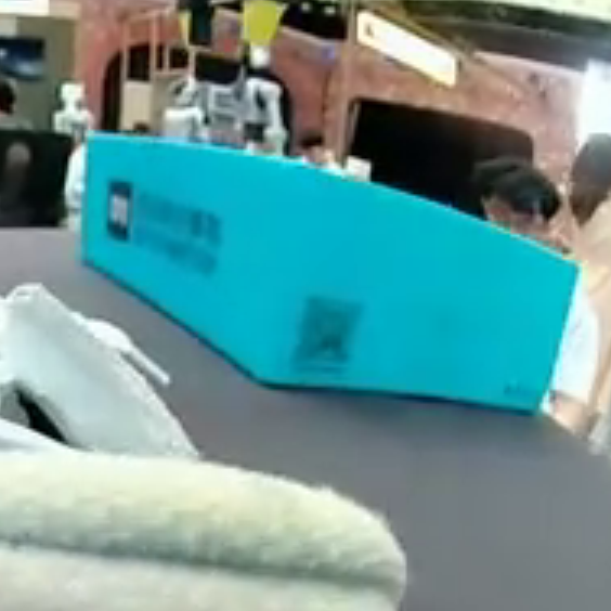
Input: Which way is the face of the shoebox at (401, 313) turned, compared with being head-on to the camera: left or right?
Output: Right.
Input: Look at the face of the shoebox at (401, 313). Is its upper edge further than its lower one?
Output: No.
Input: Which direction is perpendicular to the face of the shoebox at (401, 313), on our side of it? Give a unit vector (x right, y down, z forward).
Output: (0.56, 0.28, -0.78)
